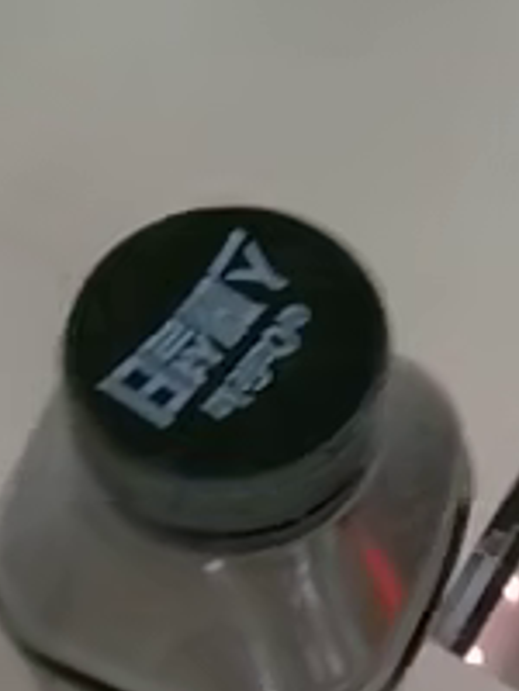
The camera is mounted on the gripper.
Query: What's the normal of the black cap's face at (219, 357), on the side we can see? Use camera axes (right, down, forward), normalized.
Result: x=0.02, y=-0.47, z=-0.88
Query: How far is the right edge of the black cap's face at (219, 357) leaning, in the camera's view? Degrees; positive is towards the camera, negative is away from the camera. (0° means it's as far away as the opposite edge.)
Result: 0
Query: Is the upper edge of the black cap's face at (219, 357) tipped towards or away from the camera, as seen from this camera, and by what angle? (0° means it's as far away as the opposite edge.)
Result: away from the camera by 28 degrees
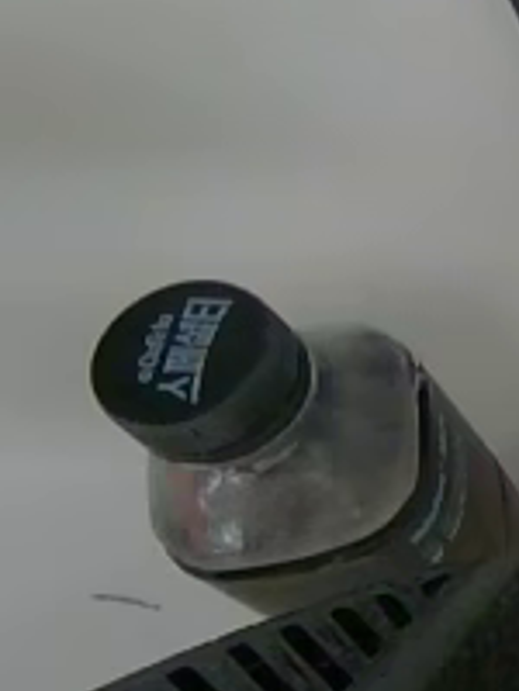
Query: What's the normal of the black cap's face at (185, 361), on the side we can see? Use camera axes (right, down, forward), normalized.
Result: x=-0.43, y=-0.49, z=-0.76
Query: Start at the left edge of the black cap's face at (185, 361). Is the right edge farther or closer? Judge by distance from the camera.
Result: closer
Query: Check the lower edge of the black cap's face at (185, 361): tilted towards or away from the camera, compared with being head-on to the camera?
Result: towards the camera
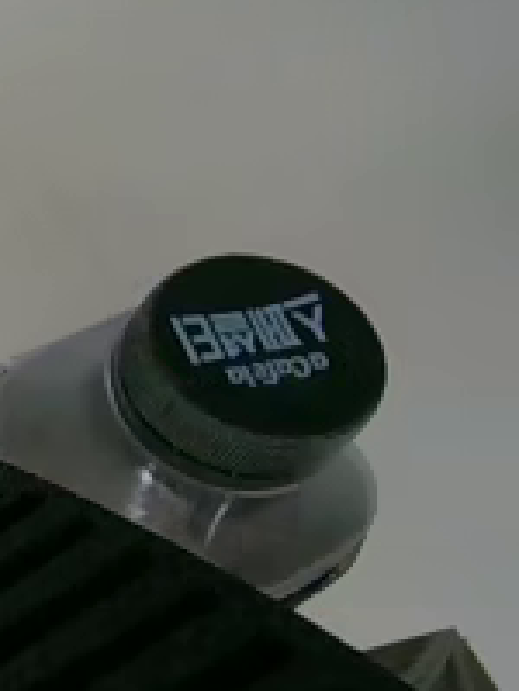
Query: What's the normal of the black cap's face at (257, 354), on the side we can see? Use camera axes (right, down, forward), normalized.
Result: x=0.34, y=-0.49, z=-0.80
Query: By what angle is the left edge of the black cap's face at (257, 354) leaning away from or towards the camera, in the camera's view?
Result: towards the camera by 23 degrees
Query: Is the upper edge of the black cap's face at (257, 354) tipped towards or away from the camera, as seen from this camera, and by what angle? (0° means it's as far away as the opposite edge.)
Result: away from the camera by 31 degrees
